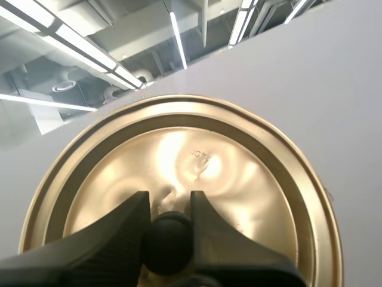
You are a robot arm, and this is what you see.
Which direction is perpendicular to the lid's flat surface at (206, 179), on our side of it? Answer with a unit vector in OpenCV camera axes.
[-0.11, -0.18, -0.98]
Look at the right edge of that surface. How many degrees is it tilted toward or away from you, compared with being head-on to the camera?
2° toward
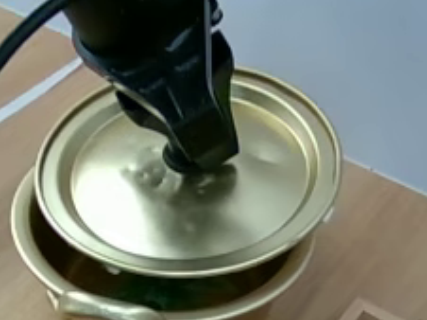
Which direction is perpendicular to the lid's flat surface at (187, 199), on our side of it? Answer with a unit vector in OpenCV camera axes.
[-0.02, -0.74, -0.67]
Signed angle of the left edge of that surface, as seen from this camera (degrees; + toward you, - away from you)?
-4
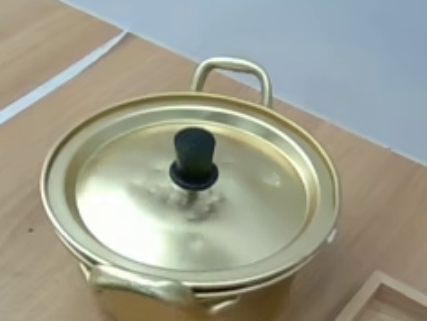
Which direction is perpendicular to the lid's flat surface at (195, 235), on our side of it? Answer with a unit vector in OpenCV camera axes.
[0.04, -0.80, -0.60]
